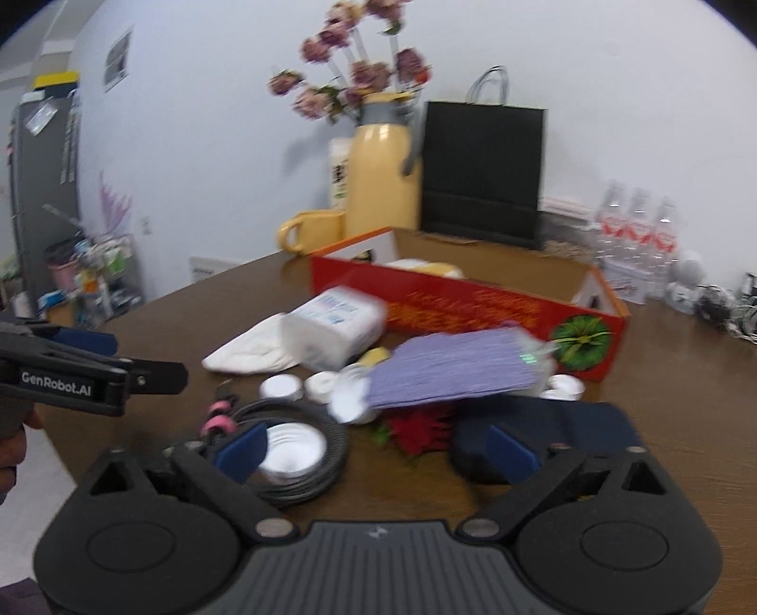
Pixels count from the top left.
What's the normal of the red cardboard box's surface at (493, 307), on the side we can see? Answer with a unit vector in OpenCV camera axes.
[-0.42, 0.36, -0.83]
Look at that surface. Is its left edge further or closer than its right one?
further
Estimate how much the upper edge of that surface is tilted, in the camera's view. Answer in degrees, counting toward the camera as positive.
21
